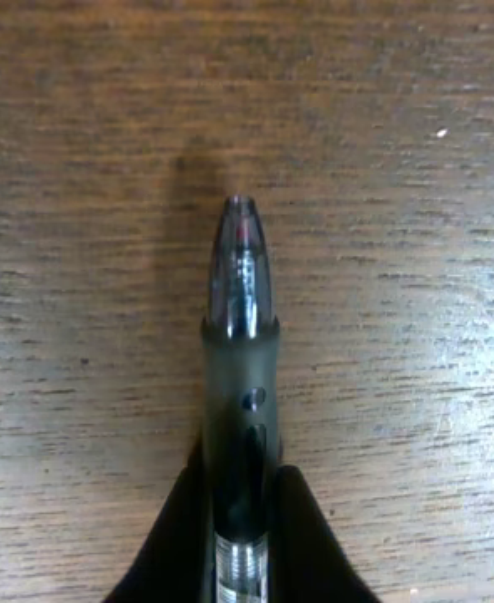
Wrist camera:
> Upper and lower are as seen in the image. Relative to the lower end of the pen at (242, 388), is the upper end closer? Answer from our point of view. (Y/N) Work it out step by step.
Ends: upper (246, 196); lower (237, 602)
Axis, lower to upper (right, down, forward): (0.02, -0.95, -0.32)
Result: Y
